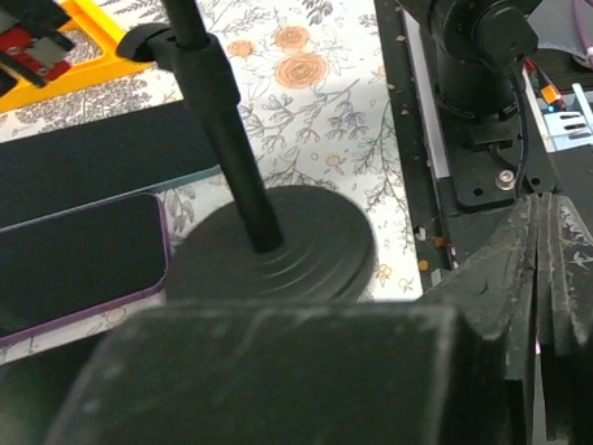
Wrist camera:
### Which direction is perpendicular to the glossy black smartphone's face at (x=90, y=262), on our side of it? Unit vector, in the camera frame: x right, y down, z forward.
(-0.21, -0.51, -0.84)

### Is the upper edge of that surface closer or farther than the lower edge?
farther

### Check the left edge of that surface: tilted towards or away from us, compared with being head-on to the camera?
away

